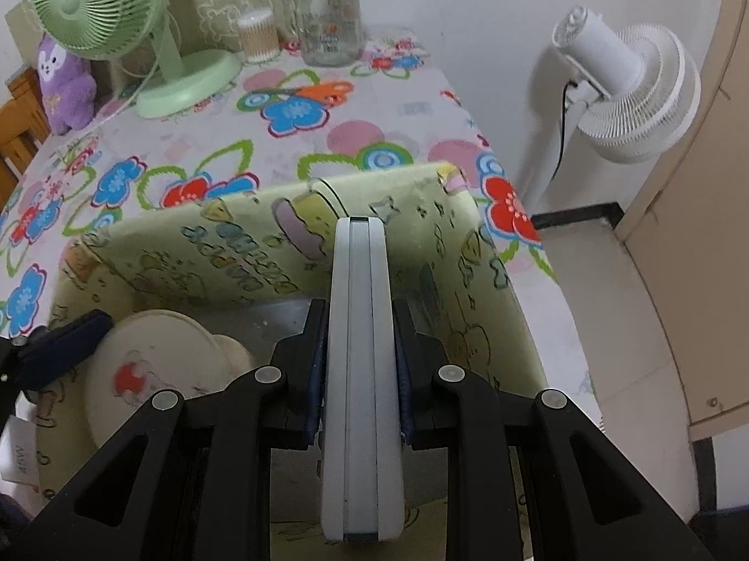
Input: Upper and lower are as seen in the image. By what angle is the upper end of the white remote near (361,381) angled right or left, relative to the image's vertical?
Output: 2 degrees left
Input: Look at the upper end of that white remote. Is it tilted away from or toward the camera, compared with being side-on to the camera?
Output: away
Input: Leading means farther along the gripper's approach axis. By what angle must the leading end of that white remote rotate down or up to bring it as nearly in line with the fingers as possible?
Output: turn it 22 degrees down
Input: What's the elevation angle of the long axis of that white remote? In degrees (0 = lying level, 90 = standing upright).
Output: 16 degrees
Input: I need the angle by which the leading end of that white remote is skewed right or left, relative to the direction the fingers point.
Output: 1 degree left
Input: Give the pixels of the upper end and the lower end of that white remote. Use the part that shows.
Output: (356,217) and (366,541)
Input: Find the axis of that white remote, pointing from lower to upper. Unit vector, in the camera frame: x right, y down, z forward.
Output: [-0.06, -0.73, 0.68]
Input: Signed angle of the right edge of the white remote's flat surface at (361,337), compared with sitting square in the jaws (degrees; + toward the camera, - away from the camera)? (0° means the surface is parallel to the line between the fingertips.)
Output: 0
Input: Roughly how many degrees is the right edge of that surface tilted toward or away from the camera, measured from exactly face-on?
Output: 1 degree away
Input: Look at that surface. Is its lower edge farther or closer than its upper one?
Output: closer
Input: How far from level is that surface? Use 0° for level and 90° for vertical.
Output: 15 degrees
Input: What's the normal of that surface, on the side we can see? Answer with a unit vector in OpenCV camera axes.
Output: [0.04, -0.68, -0.74]
